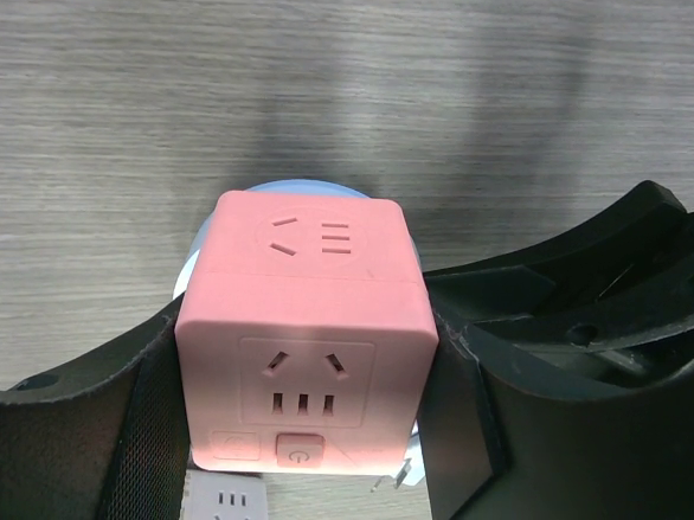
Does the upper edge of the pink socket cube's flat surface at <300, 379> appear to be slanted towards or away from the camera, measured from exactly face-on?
Towards the camera.
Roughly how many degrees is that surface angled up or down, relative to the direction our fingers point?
Up by 21 degrees.
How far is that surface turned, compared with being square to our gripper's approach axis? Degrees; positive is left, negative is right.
0
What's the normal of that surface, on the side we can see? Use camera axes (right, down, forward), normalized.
(0.05, 0.52, -0.85)
